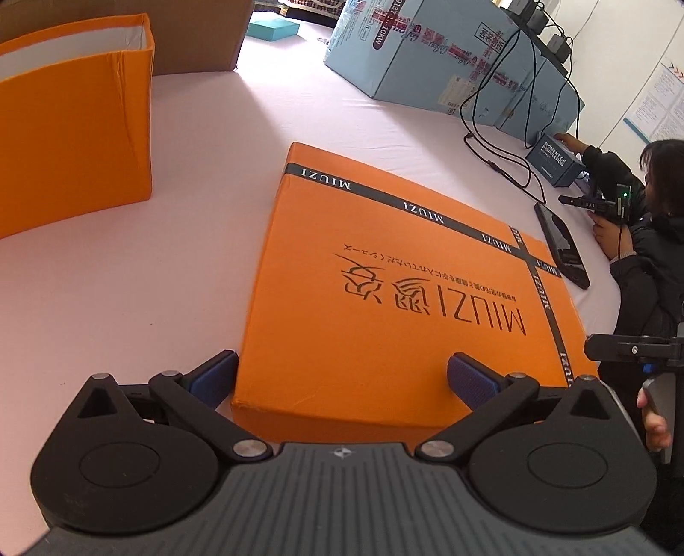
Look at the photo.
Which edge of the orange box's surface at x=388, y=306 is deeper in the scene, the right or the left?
right
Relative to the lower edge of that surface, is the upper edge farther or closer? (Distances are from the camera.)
farther
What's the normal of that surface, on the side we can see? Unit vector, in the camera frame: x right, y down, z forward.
x=0.33, y=-0.62, z=-0.71
